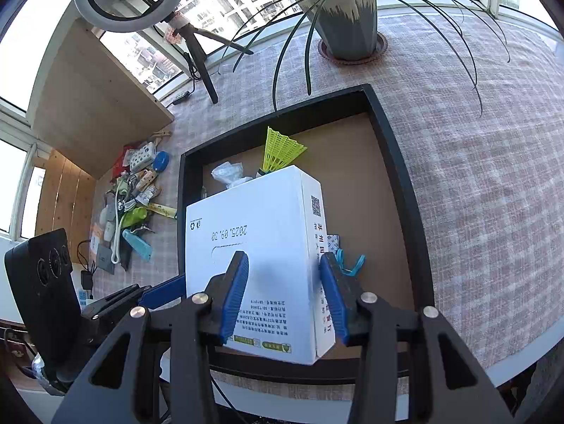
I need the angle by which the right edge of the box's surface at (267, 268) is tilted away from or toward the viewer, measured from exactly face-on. Toward by 36 deg
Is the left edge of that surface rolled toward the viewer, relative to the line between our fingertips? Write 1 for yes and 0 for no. 0
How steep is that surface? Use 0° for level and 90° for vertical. 10 deg
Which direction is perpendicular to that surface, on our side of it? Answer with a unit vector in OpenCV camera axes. x=-0.53, y=-0.24, z=-0.81
